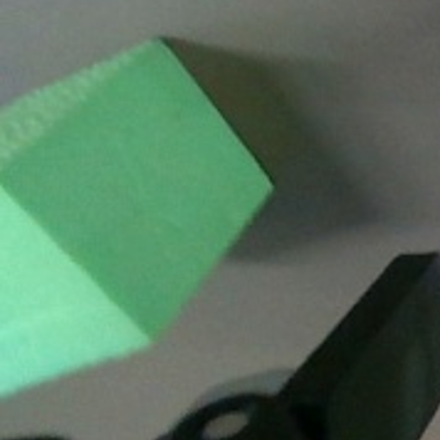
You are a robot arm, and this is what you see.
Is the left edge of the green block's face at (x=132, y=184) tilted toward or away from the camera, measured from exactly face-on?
toward
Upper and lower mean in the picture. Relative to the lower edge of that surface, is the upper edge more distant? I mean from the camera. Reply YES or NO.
YES
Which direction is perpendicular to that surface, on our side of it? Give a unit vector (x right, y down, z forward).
x=0.65, y=-0.21, z=-0.73
